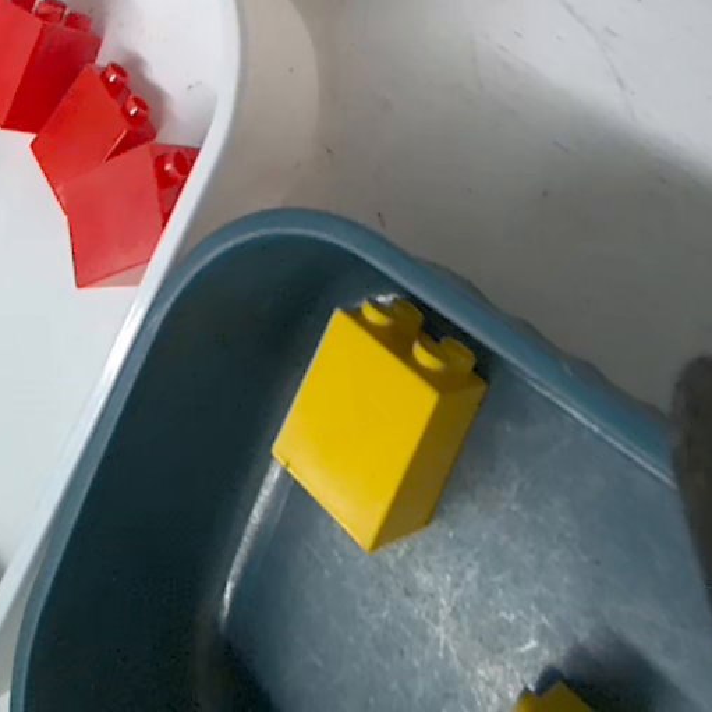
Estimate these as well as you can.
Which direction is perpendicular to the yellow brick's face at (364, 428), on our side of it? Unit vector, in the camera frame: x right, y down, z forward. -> [-0.45, 0.12, -0.88]
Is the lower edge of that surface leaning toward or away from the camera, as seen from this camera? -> away
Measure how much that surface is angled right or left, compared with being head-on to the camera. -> left by 27 degrees
